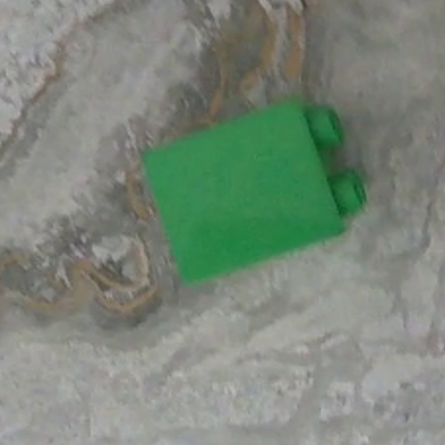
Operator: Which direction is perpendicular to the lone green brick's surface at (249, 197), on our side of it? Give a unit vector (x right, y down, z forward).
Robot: [-0.22, 0.10, -0.97]
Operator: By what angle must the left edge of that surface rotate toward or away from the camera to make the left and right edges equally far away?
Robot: turn it toward the camera by 11°
